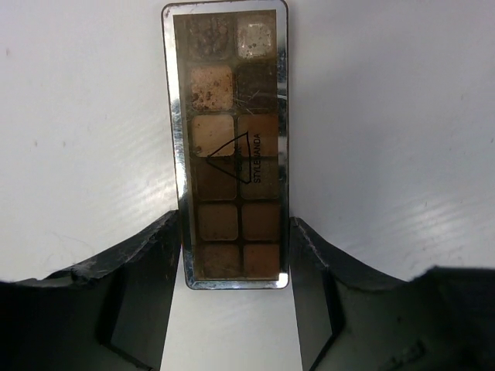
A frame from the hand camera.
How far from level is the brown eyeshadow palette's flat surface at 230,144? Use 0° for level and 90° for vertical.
4°
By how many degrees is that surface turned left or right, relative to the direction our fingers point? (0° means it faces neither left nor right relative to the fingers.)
Left by 2°
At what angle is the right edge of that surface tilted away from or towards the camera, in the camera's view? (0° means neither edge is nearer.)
Towards by 5°
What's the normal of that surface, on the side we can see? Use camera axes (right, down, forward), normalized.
x=-0.04, y=0.22, z=-0.98
